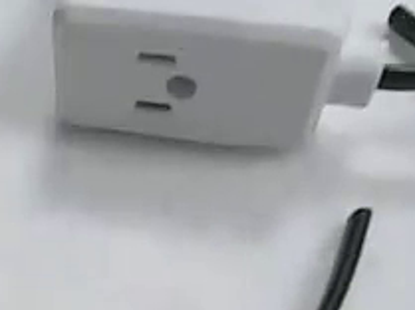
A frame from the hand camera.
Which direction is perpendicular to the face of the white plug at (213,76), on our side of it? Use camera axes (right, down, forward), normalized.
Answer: (-0.14, 0.68, -0.72)
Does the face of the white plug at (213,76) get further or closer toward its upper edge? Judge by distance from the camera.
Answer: closer
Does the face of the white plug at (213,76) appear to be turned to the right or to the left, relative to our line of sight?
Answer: left
